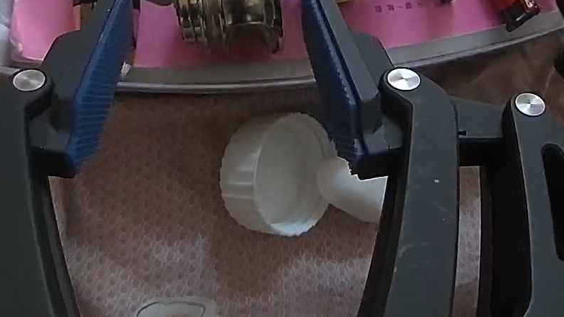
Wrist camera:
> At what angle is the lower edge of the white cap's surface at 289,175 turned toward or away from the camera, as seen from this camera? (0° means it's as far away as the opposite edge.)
4 degrees away from the camera
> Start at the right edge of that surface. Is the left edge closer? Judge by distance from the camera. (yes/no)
yes
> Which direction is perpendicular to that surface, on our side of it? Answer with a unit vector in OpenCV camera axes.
x=0.77, y=0.02, z=-0.64
